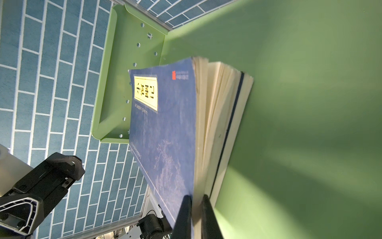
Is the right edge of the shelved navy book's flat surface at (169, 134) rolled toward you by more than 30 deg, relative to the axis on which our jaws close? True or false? True.
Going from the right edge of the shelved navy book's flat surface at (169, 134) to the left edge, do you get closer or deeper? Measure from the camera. Deeper.
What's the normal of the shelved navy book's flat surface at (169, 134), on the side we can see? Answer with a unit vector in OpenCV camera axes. [-0.81, 0.01, -0.58]
